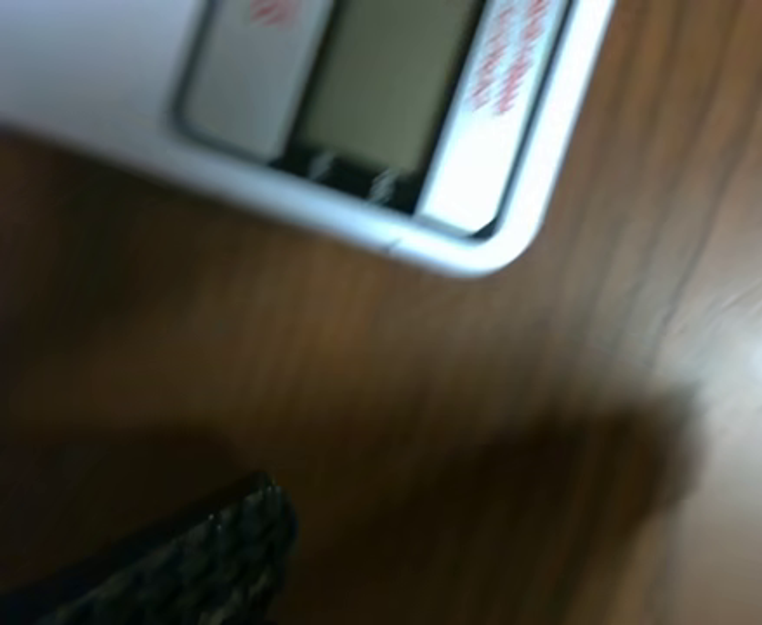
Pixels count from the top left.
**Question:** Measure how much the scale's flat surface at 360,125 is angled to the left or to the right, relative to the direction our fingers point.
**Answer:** Right by 14°

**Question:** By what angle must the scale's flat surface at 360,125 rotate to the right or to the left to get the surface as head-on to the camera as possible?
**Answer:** Turn it right by 5°

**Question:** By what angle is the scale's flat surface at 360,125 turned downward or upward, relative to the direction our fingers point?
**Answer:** Up by 22°

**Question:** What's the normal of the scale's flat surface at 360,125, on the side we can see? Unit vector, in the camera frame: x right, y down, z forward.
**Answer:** x=-0.07, y=0.07, z=-0.99

